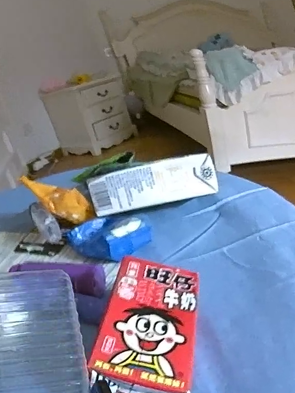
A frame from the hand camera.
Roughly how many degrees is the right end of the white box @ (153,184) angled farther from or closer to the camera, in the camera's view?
1° closer to the camera
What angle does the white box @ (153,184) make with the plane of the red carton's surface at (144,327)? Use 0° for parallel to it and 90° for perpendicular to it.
22°
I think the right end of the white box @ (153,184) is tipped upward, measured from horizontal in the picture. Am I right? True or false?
true
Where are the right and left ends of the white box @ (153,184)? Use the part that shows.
(215,170) and (91,202)
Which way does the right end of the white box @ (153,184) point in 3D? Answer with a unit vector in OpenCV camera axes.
[0.96, -0.27, -0.05]
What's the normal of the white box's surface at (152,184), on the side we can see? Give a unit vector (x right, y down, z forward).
[-0.01, 0.19, -0.98]
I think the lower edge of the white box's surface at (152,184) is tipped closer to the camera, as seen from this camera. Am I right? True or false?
false
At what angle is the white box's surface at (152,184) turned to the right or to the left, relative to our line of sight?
1° to the right
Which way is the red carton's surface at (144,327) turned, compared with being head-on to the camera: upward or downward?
upward
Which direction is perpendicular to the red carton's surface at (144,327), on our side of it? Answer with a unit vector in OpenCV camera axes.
[0.11, -0.89, -0.45]
